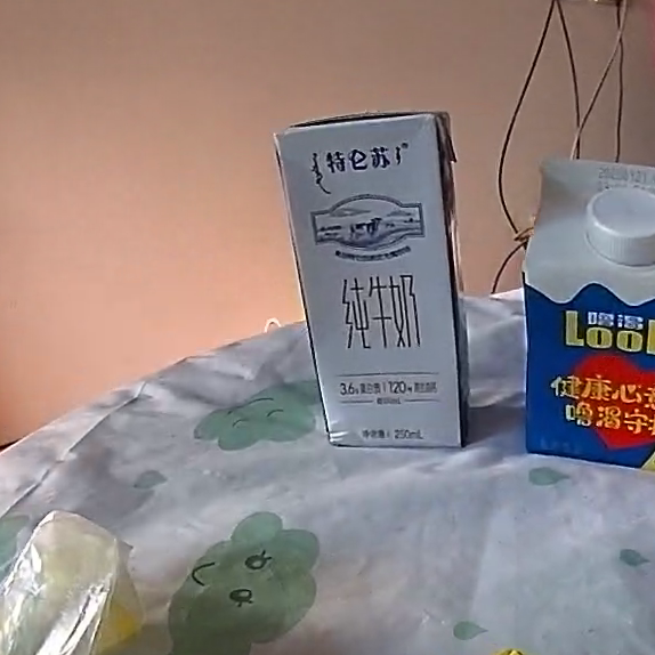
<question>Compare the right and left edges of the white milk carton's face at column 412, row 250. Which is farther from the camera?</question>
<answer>left</answer>
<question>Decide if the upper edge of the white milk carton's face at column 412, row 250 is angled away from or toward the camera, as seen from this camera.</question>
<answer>toward</answer>
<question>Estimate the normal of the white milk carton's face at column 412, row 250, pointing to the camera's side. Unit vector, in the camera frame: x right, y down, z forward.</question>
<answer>[-0.27, 0.34, -0.90]</answer>
